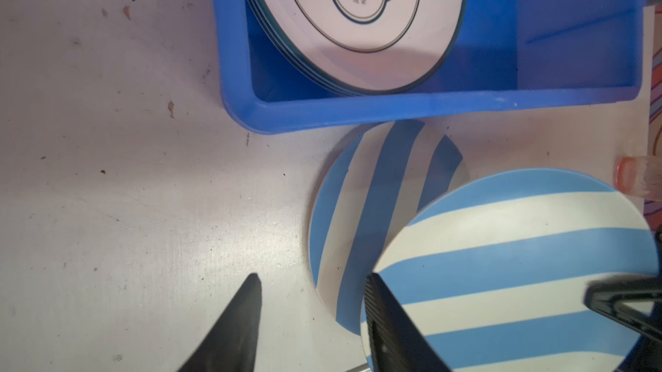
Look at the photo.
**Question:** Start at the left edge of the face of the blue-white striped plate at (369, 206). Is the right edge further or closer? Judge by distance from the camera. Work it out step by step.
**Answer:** Normal (right, down, forward): (0.44, 0.17, -0.88)
Result: further

